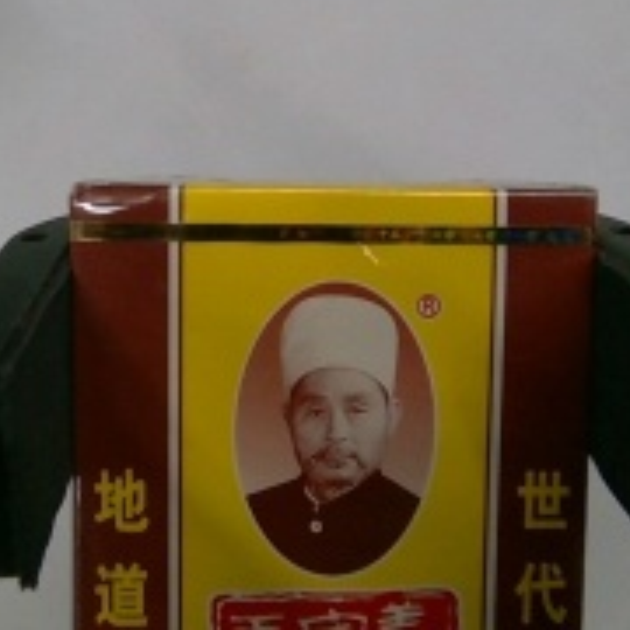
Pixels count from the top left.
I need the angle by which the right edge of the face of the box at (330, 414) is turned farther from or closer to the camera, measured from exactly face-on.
7 deg farther
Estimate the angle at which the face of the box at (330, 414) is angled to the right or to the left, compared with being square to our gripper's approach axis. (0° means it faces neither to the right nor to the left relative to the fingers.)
1 deg right
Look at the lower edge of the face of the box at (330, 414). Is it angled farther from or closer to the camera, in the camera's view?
farther
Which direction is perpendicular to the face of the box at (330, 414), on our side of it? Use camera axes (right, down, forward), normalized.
x=0.09, y=0.16, z=-0.98
